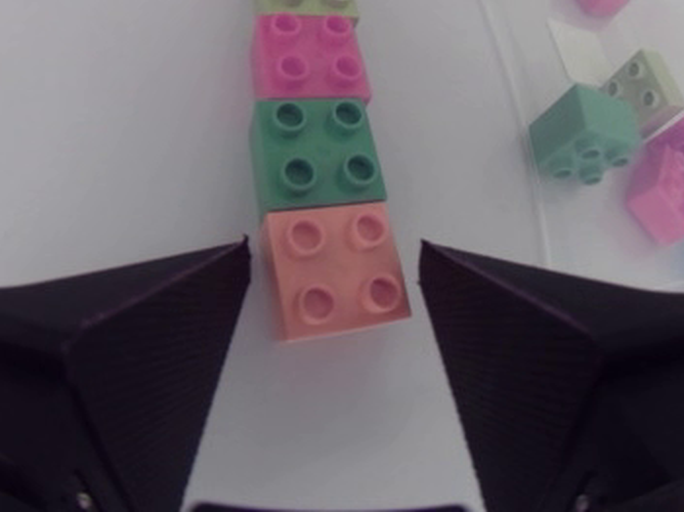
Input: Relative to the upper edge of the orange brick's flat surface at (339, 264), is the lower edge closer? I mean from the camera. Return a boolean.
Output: True
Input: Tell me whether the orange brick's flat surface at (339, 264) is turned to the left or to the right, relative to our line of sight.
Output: Right.
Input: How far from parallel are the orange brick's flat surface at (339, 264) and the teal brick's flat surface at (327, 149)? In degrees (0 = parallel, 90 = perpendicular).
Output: 0 deg.
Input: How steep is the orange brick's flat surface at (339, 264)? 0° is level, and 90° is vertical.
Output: 4 deg.
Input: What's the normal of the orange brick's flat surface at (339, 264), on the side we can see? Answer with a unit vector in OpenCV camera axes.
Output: [0.22, -0.21, -0.95]
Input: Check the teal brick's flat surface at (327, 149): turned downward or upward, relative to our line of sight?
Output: Up.
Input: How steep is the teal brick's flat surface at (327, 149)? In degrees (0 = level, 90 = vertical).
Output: 4 deg.
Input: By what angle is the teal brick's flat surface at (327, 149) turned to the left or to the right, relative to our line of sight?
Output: Right by 11 deg.
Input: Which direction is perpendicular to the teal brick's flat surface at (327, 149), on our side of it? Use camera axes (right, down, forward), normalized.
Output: [0.21, -0.21, -0.96]
